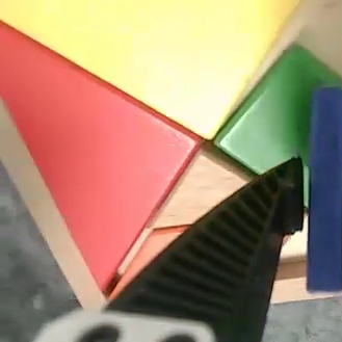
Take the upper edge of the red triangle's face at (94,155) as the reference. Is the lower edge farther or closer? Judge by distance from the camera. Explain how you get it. Normal (right, down, forward): (-0.37, 0.52, -0.77)
Result: farther
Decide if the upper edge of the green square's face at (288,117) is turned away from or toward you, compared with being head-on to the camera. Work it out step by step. Normal (right, down, forward): (-0.28, 0.49, -0.82)
Result: toward me
